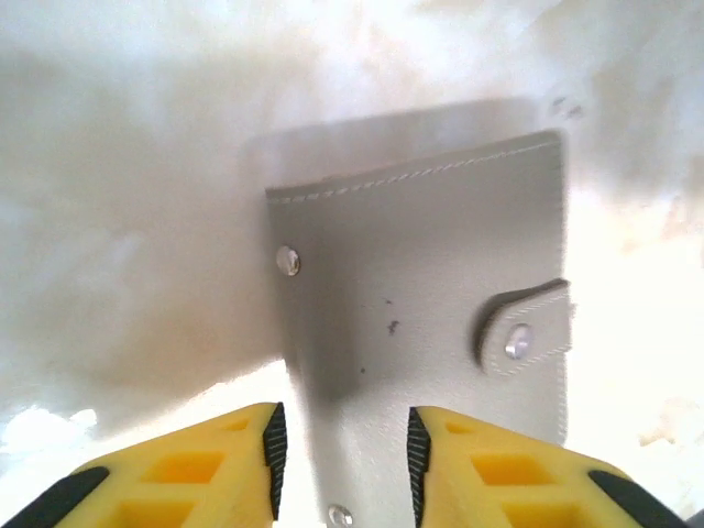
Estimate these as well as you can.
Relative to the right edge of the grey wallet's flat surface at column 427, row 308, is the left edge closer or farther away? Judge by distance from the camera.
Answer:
closer
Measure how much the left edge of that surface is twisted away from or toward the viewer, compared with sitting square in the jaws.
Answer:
toward the viewer by 22°
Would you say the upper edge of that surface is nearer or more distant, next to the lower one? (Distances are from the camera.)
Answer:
nearer
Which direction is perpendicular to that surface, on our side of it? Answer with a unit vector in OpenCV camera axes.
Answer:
(0.38, 0.18, -0.90)
